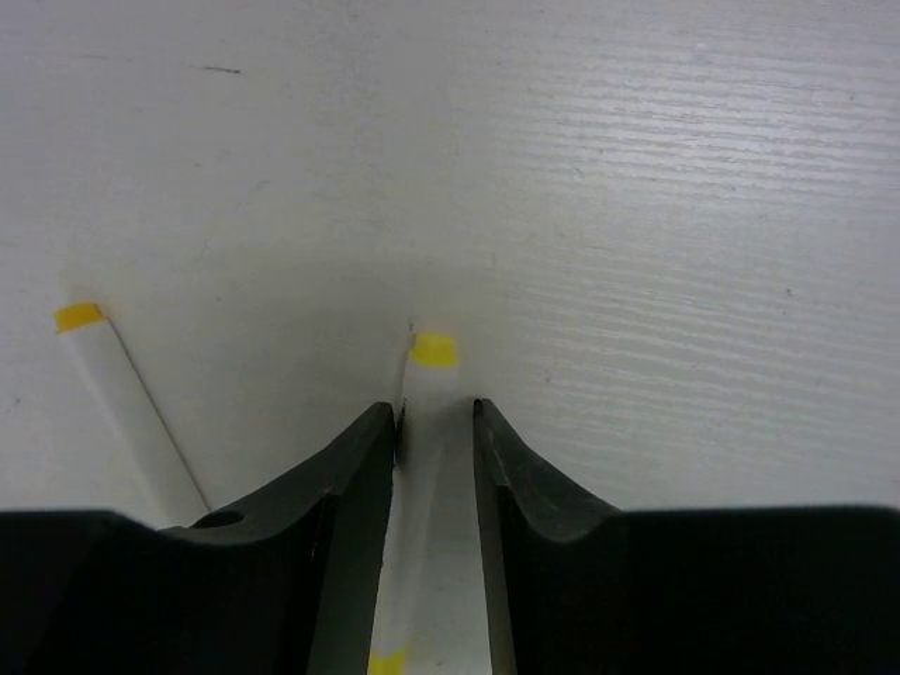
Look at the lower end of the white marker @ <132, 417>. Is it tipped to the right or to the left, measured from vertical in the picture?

To the right

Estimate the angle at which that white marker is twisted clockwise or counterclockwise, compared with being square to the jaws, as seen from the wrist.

Counterclockwise by 29°

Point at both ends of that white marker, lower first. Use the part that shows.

<191, 522> and <70, 306>

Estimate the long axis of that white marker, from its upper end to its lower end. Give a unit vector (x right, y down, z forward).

x=0.41, y=0.90, z=0.15

